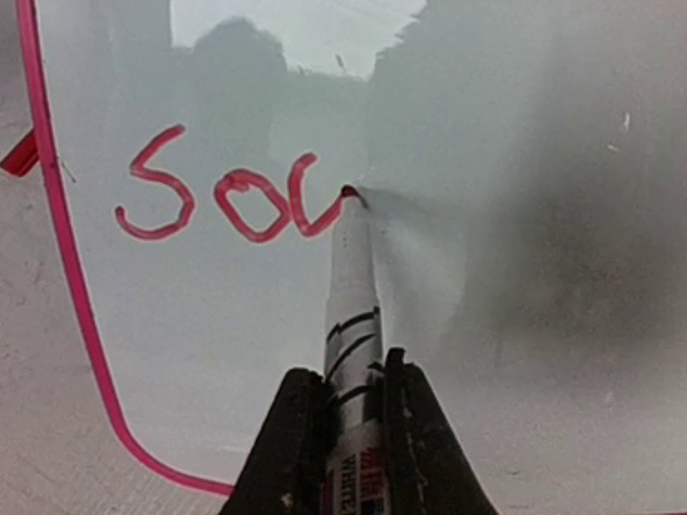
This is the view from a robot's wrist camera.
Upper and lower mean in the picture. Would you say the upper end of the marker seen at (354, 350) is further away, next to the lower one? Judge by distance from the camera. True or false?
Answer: true
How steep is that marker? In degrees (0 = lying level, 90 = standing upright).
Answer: 31 deg
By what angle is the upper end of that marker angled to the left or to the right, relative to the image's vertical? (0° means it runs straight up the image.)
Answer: 1 deg to the left
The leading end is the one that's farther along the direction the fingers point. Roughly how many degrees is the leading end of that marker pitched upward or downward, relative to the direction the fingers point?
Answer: 8 deg downward
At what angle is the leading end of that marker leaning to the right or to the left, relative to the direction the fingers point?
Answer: 0 deg
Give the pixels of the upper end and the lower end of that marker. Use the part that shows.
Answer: (351, 187) and (357, 514)
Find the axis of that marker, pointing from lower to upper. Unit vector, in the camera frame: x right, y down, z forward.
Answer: (0.00, -0.57, 0.82)
